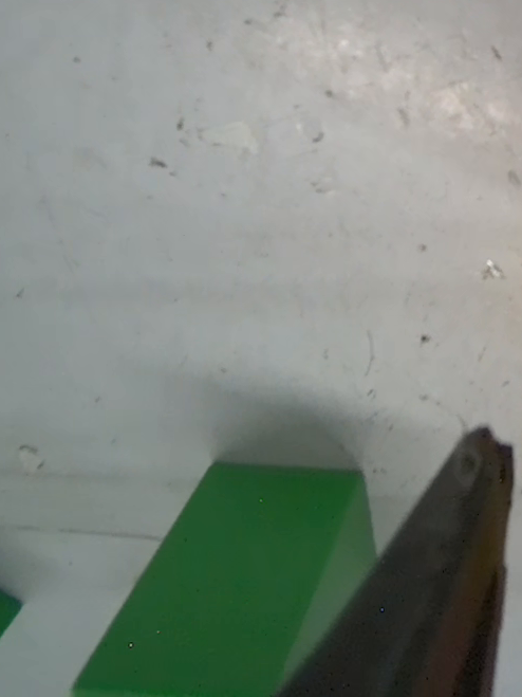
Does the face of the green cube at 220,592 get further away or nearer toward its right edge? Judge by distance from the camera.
nearer
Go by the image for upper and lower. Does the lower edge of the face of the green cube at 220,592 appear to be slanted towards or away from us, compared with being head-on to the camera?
towards
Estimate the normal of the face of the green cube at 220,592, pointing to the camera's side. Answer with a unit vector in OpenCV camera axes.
[-0.13, -0.61, -0.78]
